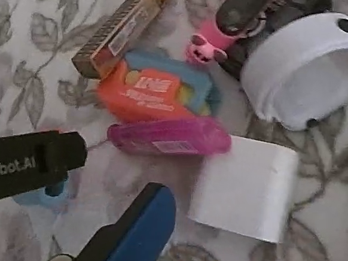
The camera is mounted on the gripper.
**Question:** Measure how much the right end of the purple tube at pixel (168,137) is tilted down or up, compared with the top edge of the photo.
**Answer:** 2 deg up

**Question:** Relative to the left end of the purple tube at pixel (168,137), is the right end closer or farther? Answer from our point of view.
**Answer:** Closer

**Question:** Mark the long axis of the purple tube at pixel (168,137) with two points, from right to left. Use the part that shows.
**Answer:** (230,135) and (107,139)

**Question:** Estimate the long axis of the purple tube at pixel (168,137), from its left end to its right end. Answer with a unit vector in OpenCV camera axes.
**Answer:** x=0.64, y=-0.04, z=-0.76

